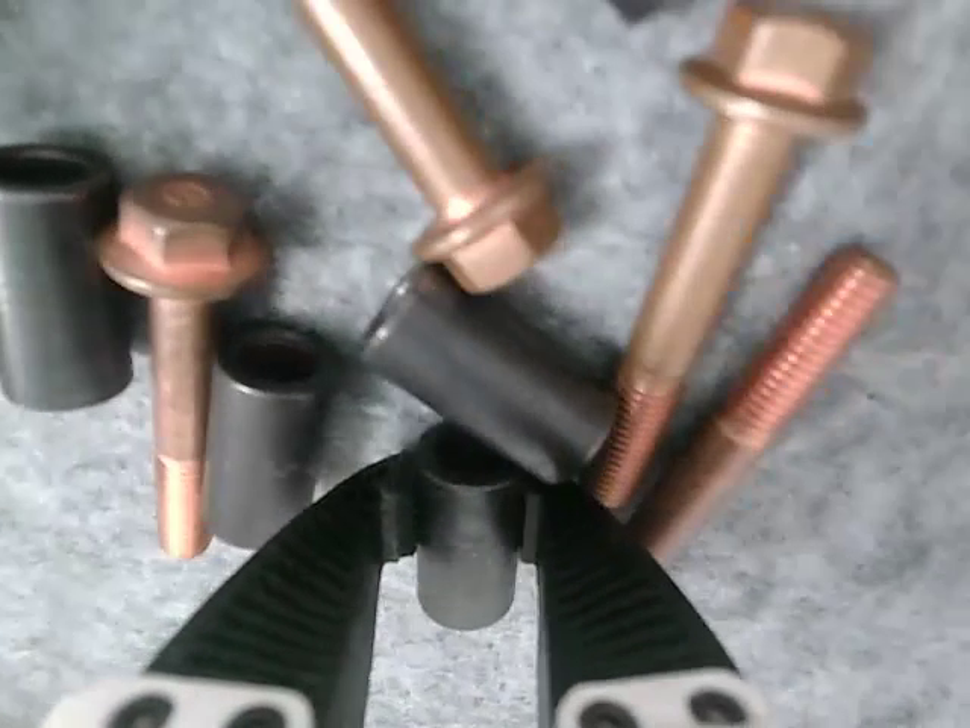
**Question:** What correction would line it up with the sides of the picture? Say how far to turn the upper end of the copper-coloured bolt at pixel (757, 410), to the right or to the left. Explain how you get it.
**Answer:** Ends: upper (875, 255); lower (649, 552)
Result: Turn it left by 37°.

